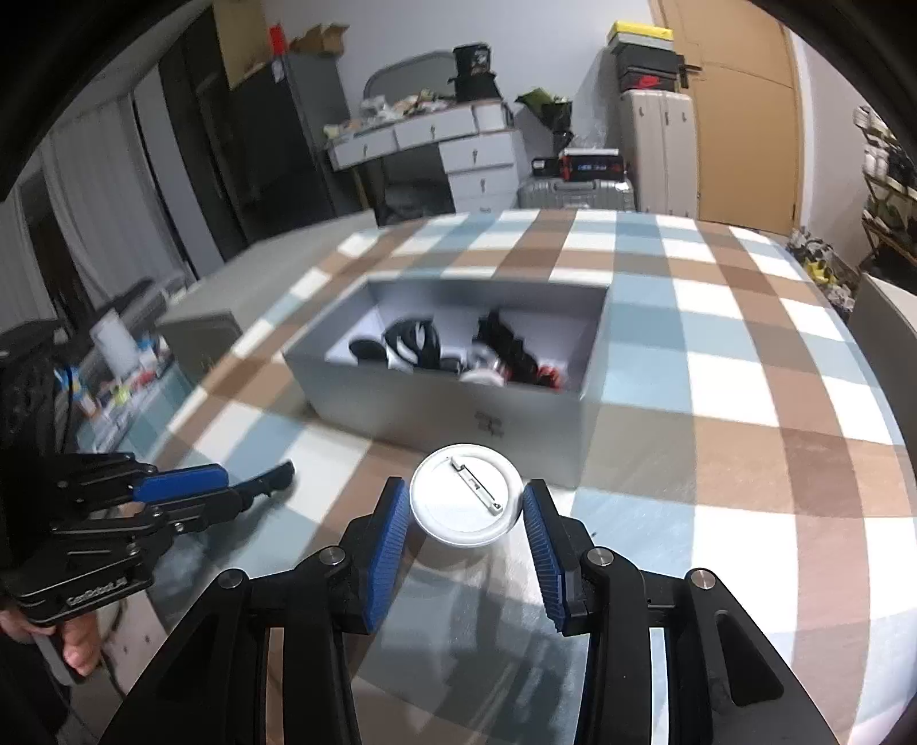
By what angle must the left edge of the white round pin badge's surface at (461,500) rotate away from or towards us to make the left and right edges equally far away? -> Turn it 1 degree away from us.
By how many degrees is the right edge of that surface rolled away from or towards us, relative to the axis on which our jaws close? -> 1 degree away from us.
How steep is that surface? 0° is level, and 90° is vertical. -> 15 degrees.
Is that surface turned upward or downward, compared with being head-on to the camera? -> Upward.
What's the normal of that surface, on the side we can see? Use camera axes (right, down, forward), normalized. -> x=0.01, y=-0.67, z=-0.75
